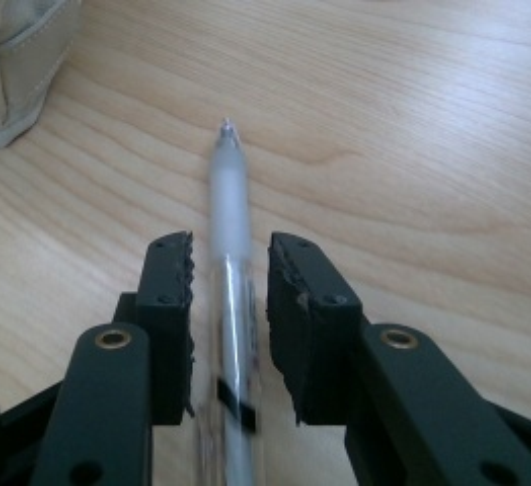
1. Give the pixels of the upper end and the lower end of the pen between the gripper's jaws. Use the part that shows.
(226, 120) and (237, 485)
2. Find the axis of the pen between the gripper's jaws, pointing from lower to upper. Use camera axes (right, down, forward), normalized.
[-0.06, -0.89, 0.46]
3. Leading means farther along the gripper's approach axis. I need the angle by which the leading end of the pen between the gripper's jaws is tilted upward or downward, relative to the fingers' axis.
45° up
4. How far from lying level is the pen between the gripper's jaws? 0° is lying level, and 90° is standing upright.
2°
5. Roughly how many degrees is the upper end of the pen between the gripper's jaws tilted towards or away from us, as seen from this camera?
24° away
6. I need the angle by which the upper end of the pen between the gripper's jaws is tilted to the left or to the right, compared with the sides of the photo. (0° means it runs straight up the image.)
2° left
